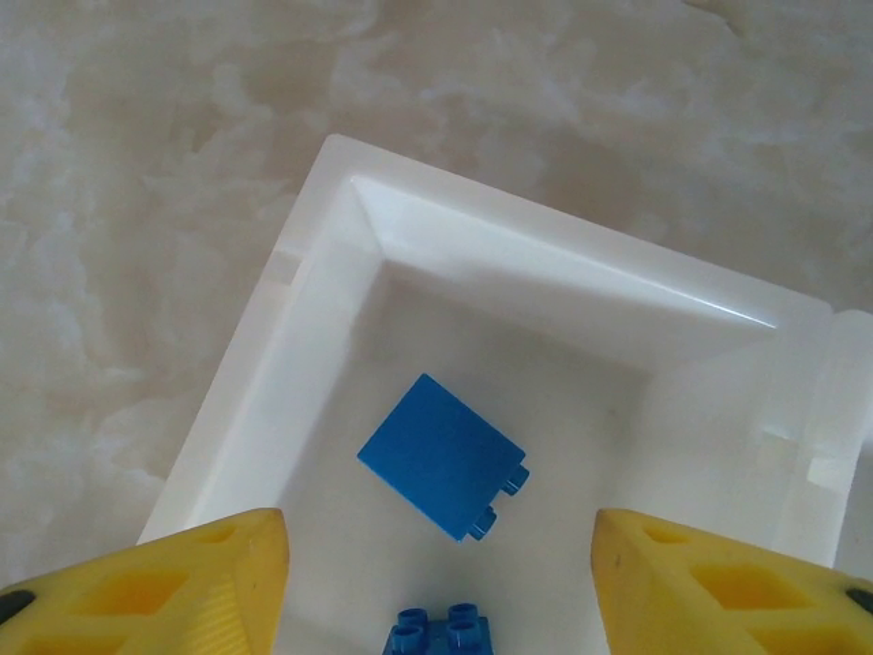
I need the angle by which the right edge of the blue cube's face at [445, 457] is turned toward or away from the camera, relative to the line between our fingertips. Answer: 3 degrees toward
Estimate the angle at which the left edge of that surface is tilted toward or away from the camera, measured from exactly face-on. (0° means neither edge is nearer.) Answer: 2 degrees away
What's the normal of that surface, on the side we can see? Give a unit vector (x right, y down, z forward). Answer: (-0.05, -0.19, -0.98)
